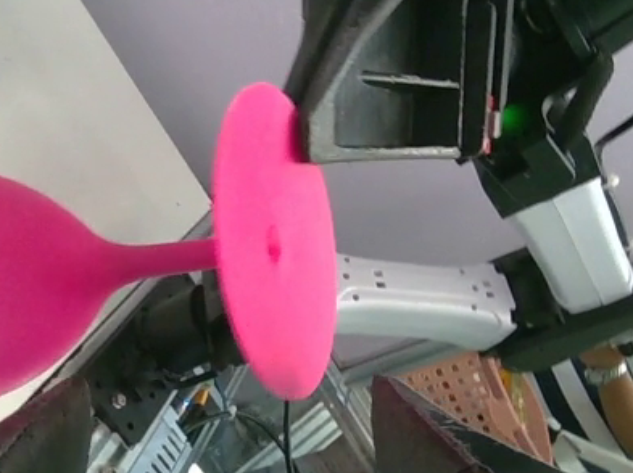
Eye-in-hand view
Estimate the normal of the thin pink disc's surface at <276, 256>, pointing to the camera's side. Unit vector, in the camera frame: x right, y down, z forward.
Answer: (0.94, -0.16, -0.31)
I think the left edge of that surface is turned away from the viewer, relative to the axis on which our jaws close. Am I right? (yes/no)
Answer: no
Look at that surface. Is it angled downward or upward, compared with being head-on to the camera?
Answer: up
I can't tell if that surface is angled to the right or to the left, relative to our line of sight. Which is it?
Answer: right
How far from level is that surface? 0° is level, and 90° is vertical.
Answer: 16°
